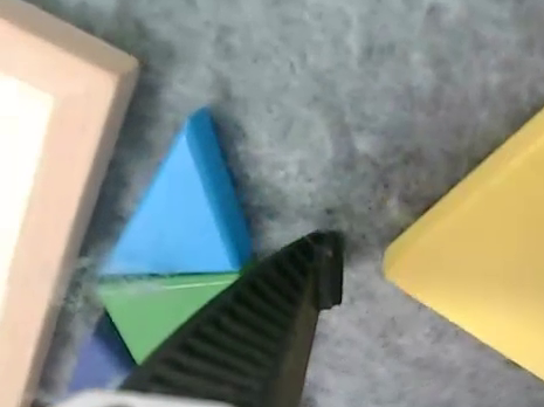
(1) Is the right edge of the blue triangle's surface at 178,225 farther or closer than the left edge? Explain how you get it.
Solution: Normal (right, down, forward): x=-0.30, y=0.57, z=-0.77
Result: Closer.
